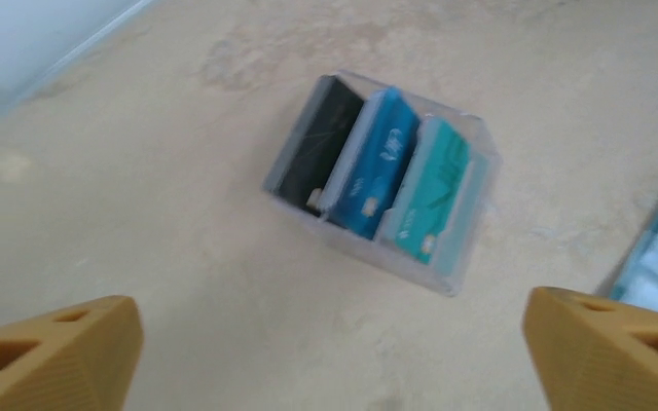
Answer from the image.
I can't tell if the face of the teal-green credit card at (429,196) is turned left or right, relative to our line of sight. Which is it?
right
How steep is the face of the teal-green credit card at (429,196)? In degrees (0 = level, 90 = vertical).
44°
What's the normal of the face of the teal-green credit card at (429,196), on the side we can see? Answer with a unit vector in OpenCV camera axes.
x=0.47, y=-0.02, z=-0.88
